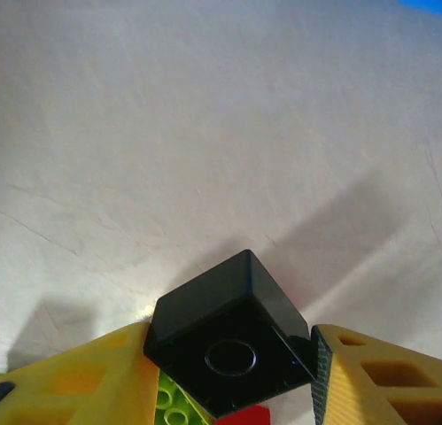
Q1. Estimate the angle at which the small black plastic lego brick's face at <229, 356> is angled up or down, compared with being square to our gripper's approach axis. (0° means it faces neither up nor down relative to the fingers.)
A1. Up by 3°

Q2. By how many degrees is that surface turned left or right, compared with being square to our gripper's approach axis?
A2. Left by 1°

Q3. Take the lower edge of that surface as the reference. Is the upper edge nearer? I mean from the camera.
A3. Yep

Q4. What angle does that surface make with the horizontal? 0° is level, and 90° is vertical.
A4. 11°

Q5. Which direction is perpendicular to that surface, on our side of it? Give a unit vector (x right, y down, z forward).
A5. [-0.04, 0.39, -0.92]

